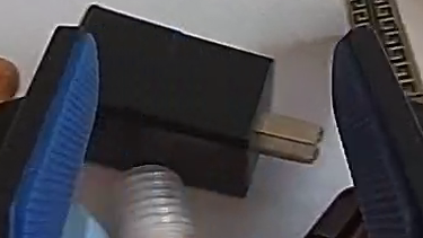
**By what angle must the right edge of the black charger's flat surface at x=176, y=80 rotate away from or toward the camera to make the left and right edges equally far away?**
Turn it 3 deg away from the camera.

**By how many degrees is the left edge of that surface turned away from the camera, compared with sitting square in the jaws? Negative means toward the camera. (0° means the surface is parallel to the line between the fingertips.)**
1

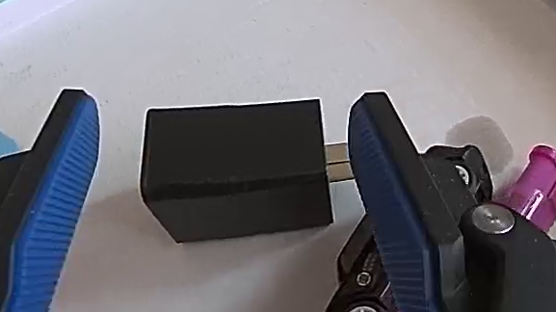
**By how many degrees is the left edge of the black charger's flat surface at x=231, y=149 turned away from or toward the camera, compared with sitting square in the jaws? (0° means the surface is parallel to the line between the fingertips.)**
9 deg away.

